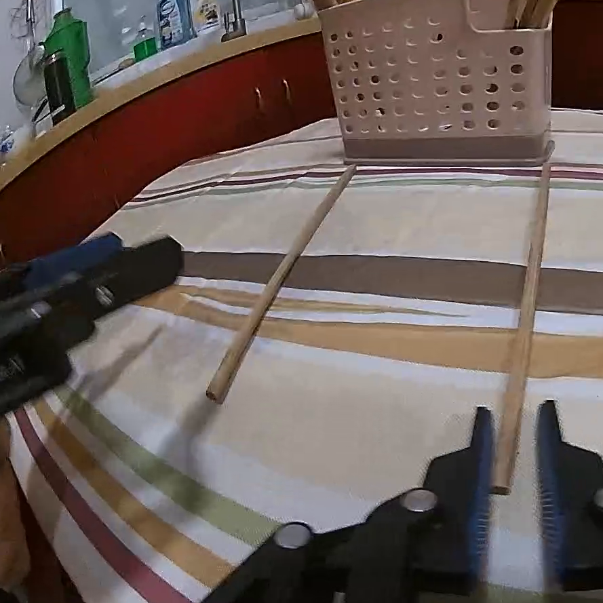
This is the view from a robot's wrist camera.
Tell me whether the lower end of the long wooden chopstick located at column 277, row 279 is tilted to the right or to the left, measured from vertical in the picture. Left
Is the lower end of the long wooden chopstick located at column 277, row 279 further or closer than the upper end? Closer
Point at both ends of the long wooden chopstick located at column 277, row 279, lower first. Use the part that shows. column 213, row 401 and column 355, row 166
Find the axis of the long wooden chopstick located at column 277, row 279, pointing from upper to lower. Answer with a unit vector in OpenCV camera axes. [-0.33, 0.64, -0.70]
